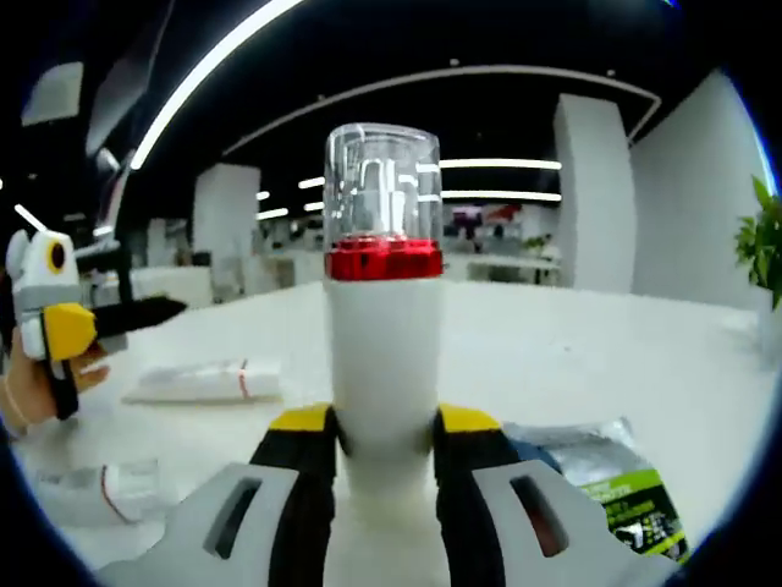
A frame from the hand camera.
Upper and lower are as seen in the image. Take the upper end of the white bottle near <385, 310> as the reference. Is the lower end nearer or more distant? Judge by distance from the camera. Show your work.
Ends: lower <388, 495>; upper <383, 123>
Axis, upper to lower (right, down, forward): (0.01, 0.99, 0.14)
Result: more distant

